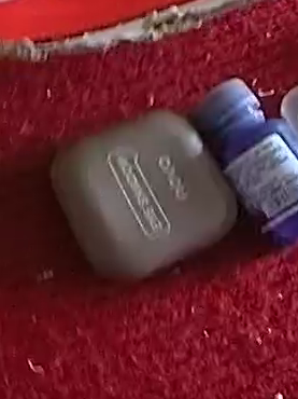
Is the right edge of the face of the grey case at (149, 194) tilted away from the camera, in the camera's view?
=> Yes
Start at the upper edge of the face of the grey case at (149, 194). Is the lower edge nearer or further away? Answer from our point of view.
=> Nearer
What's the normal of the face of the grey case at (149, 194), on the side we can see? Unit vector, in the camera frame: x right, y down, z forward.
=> [0.17, -0.22, -0.96]
